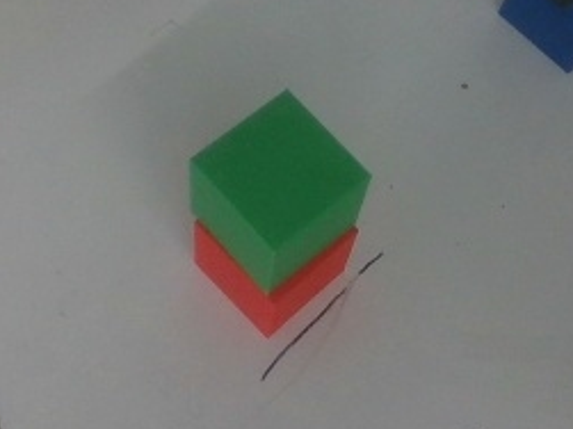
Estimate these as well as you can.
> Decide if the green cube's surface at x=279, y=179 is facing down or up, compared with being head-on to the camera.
up
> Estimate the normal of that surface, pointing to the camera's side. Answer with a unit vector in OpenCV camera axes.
(0.09, -0.25, -0.96)
